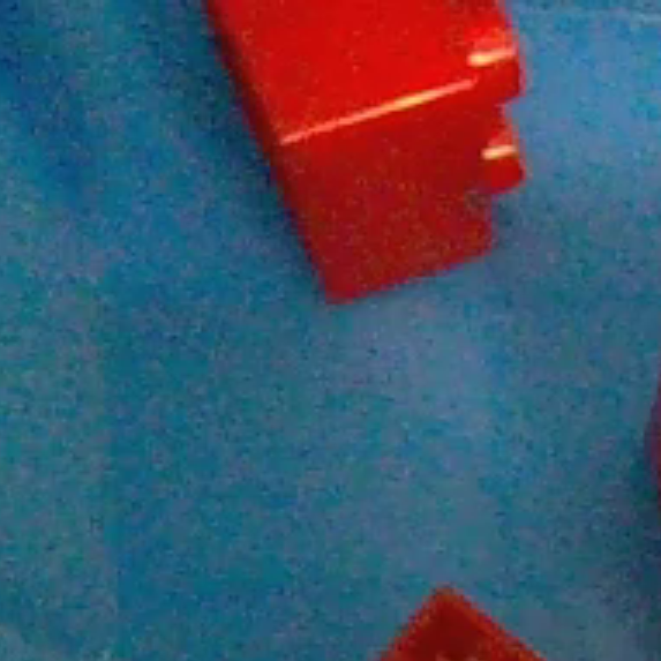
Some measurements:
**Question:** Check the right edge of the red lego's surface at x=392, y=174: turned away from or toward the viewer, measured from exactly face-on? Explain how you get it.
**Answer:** Normal (right, down, forward): x=0.34, y=0.82, z=-0.47
Result: away from the viewer

